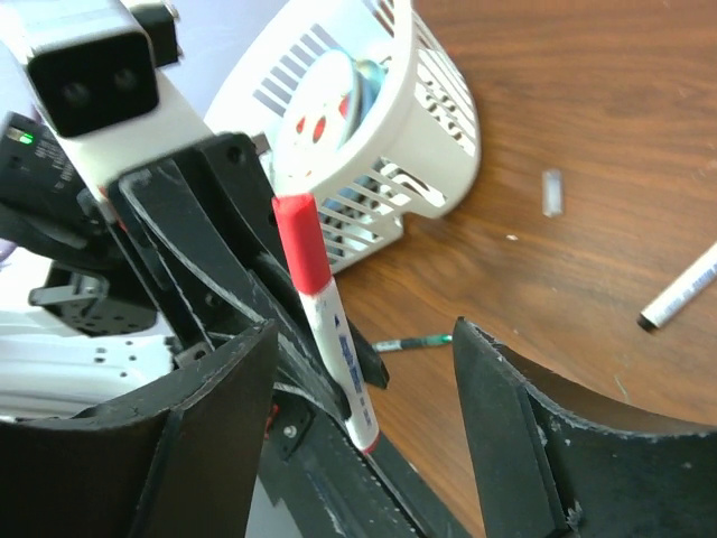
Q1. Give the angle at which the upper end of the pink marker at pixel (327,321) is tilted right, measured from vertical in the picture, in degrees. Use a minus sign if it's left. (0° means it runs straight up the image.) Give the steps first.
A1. Ends: upper (282,196); lower (374,450)
Result: -20

